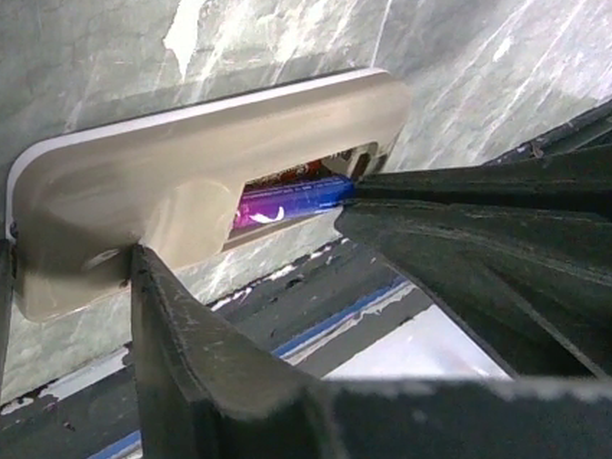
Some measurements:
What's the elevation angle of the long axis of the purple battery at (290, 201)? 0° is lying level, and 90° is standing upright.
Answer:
8°
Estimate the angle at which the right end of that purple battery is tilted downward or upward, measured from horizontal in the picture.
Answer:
12° upward
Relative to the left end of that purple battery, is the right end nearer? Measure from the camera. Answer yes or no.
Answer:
No
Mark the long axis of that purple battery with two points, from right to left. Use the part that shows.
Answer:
(354, 188) and (230, 214)
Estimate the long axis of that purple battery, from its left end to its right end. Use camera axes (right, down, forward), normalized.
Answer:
[0.73, -0.19, 0.66]
